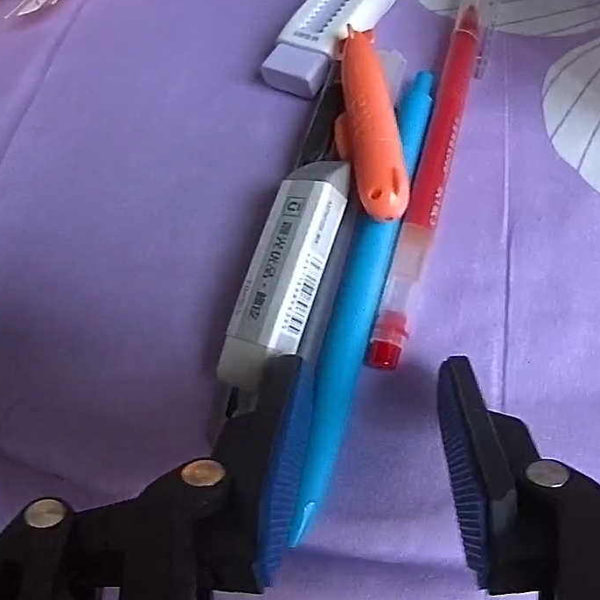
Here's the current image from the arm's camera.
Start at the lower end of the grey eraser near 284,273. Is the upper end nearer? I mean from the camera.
no
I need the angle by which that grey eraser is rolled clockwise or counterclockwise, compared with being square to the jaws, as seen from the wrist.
22 degrees clockwise
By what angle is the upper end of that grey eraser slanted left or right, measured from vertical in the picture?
22 degrees right
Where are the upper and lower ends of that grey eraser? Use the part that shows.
332,156 and 239,391
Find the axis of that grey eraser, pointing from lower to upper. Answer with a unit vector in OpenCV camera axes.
x=0.36, y=-0.93, z=0.11
